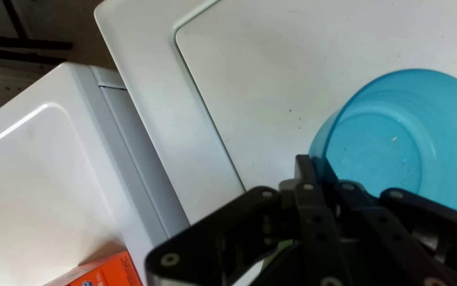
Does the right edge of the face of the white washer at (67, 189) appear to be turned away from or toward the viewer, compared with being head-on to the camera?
Toward
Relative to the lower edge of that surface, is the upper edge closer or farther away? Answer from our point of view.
Closer
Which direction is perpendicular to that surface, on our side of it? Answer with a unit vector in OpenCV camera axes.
[-0.37, 0.07, -0.93]
